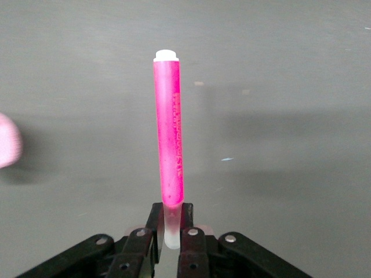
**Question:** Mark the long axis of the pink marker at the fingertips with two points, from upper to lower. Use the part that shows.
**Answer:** (165, 50) and (175, 248)

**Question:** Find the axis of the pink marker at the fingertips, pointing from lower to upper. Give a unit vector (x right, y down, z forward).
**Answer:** x=-0.03, y=-0.98, z=-0.20

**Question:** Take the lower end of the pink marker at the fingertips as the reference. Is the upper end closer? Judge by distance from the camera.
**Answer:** Yes

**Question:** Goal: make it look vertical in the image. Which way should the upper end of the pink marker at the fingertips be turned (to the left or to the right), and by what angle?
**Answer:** Turn it 3° to the right

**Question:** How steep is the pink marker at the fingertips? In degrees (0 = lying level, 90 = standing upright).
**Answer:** 3°

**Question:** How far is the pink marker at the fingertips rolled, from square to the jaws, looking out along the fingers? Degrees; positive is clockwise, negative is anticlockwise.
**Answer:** -1

